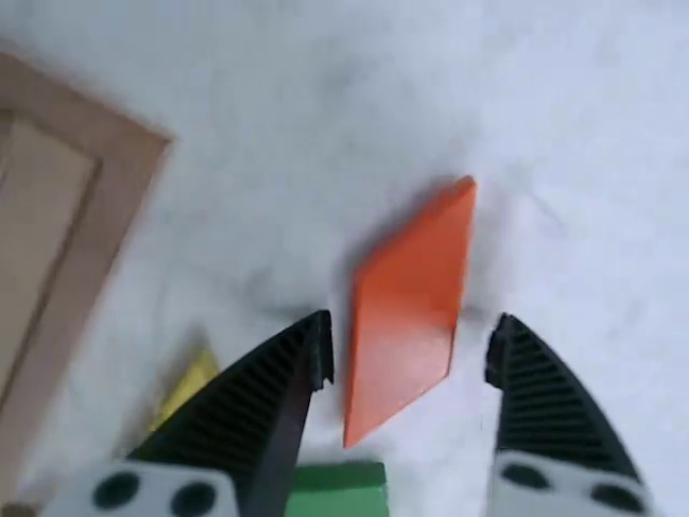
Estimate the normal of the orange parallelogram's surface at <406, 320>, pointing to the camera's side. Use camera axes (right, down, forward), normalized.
[0.10, 0.36, -0.93]
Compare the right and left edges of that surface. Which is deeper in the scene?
right
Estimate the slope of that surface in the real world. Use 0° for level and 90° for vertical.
7°
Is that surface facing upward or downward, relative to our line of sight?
down
